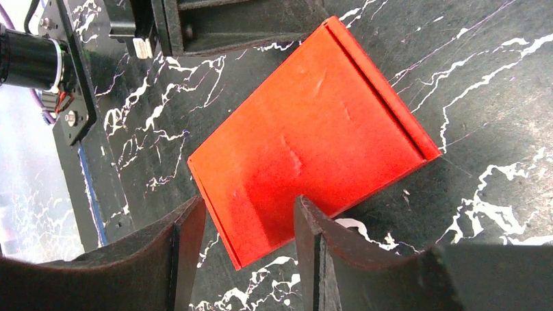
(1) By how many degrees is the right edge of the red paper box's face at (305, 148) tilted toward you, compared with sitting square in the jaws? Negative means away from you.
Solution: 33
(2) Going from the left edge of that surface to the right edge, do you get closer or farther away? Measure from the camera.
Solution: closer
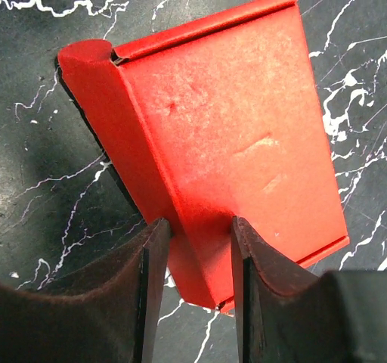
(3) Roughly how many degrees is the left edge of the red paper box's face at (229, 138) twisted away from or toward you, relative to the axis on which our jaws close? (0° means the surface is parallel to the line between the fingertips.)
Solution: 22° toward me
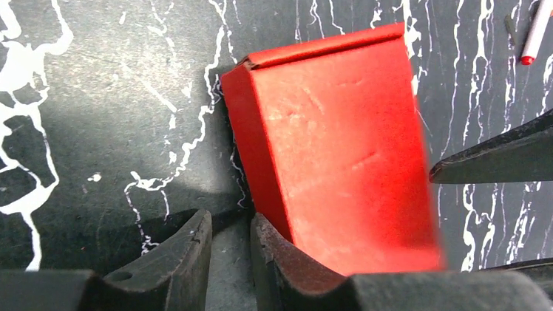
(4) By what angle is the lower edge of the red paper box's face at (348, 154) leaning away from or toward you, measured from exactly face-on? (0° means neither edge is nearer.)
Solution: 1° toward me
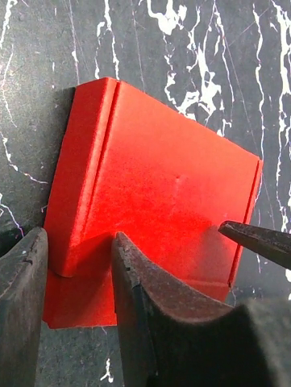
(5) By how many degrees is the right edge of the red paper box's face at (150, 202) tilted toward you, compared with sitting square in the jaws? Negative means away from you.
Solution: -34
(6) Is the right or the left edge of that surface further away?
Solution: the right edge
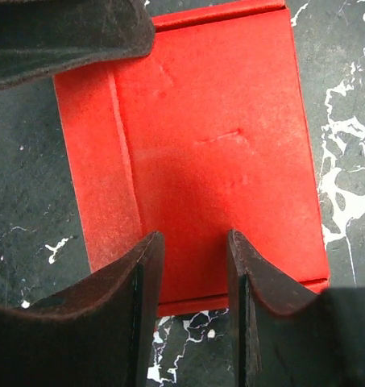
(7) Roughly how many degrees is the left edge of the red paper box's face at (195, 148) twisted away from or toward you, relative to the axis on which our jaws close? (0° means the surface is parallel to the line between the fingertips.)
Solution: 2° away from me
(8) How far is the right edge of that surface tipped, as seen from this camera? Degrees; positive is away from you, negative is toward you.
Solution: -4
